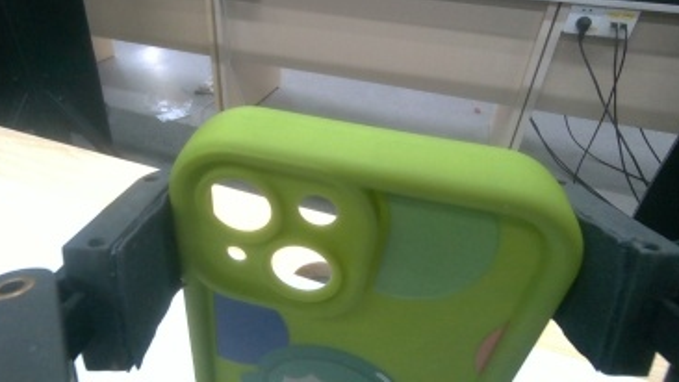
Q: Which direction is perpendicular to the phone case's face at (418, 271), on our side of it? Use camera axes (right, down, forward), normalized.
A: x=-0.11, y=0.47, z=-0.87
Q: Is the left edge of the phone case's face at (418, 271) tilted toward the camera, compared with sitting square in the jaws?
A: No
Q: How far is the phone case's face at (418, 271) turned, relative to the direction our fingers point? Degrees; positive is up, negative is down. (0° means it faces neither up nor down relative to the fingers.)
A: -7
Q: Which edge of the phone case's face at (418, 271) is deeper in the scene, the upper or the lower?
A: The lower edge
